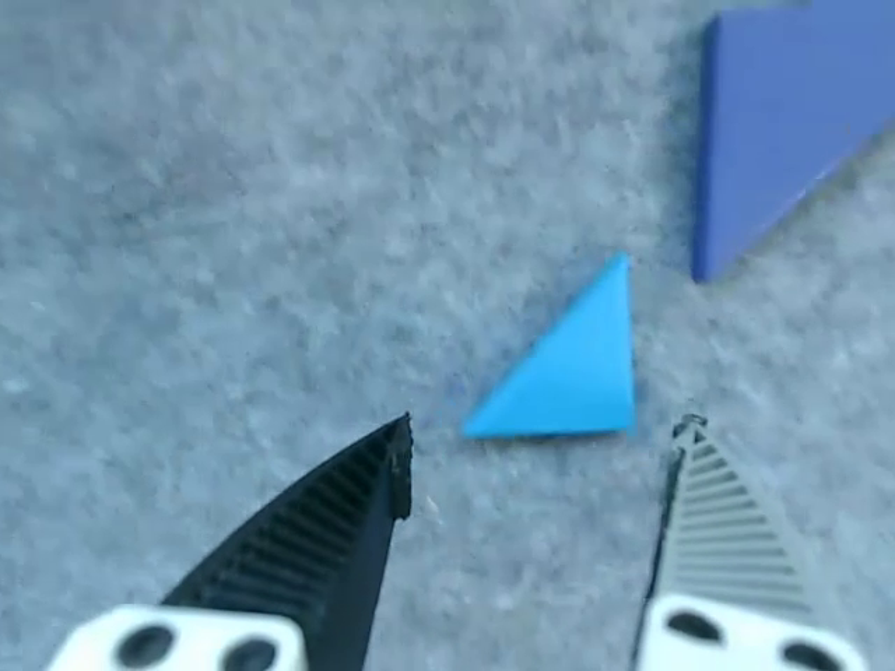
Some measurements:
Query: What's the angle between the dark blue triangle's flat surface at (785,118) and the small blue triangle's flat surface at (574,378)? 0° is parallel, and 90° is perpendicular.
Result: 4 degrees
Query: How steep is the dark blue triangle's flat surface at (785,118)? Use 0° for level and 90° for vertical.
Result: 3 degrees
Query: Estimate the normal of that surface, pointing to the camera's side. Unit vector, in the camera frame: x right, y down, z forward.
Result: (-0.19, 0.19, -0.96)
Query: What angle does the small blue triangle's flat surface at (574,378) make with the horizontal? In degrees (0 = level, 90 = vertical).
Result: 7 degrees
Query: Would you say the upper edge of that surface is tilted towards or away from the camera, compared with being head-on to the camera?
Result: towards
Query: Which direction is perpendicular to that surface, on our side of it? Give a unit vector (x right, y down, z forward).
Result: (-0.26, 0.16, -0.95)
